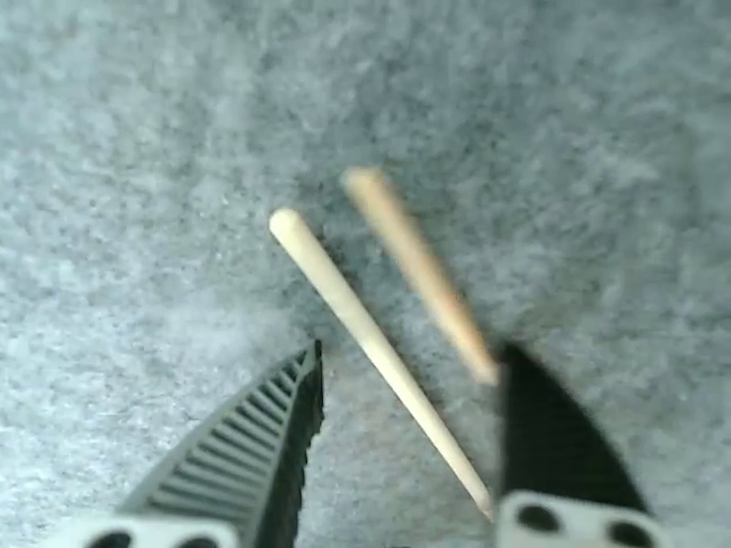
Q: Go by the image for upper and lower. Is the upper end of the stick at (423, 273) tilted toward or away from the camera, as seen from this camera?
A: Toward
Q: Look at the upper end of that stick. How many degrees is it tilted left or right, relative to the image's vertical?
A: Left by 34 degrees
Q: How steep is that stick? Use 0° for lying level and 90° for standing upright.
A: 0 degrees
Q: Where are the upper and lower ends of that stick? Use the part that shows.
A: (353, 167) and (496, 382)
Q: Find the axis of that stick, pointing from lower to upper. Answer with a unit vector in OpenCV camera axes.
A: [-0.50, -0.65, -0.58]
